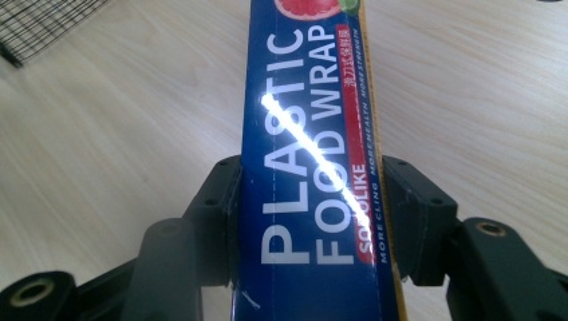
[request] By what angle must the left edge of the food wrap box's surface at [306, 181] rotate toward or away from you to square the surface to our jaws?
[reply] turn it 10° toward me
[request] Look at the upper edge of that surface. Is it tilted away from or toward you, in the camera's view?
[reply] away
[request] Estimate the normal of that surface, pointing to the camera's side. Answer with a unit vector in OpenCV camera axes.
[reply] [-0.17, -0.39, -0.91]
